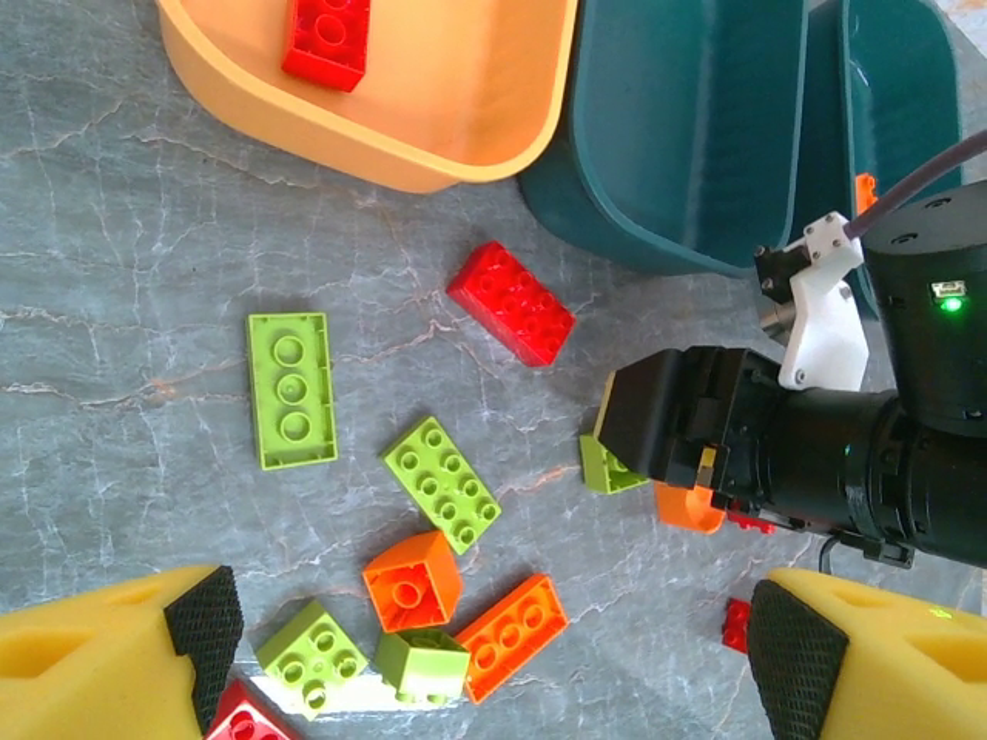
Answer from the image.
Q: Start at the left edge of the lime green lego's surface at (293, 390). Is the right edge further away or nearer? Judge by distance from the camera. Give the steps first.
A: Normal (right, down, forward): [0.54, -0.03, -0.84]
Result: further away
